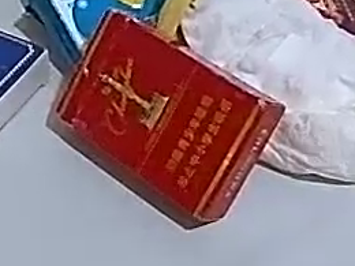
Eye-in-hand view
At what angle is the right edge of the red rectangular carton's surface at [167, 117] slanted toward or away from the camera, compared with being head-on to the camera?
Toward by 28 degrees.
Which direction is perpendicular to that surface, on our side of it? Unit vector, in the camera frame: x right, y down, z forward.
[-0.45, -0.03, -0.89]
